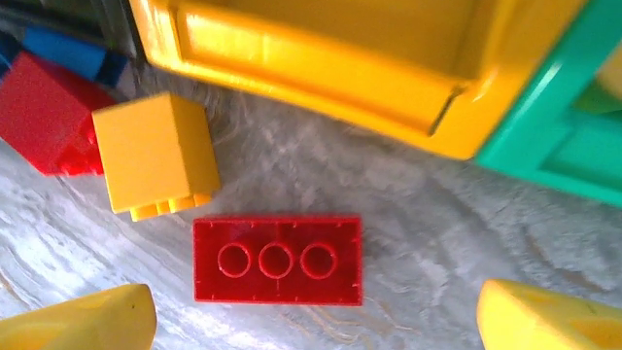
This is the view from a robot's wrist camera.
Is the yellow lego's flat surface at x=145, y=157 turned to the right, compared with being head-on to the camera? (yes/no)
No.

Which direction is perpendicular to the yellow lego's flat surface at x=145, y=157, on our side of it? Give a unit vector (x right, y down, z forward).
[-0.12, 0.03, -0.99]

